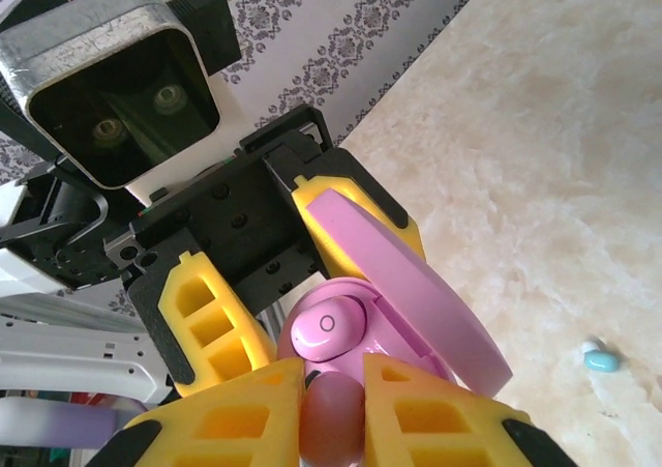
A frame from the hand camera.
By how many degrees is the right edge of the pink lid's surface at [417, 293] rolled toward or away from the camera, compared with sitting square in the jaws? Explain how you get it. Normal (right, down, forward): [-0.27, -0.17, -0.95]
Line between the fingertips: [1.00, 0.00, 0.00]
Result: 16 degrees toward
